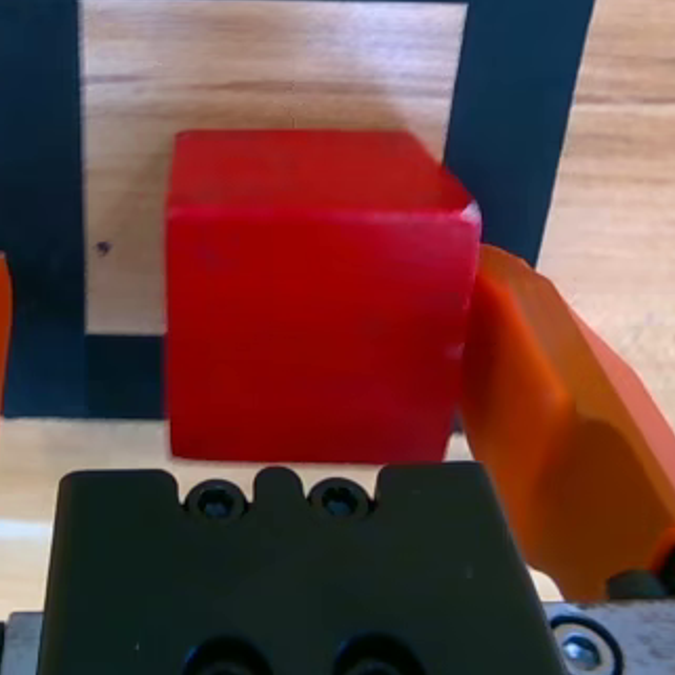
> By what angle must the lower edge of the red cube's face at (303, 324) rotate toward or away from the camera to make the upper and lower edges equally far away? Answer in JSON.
{"turn": "toward", "degrees": 30}
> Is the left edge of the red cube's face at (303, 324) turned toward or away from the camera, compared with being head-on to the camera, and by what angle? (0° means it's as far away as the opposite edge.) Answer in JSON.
{"direction": "toward", "degrees": 6}
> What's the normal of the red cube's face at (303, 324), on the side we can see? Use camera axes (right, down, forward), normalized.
[0.12, 0.51, -0.85]
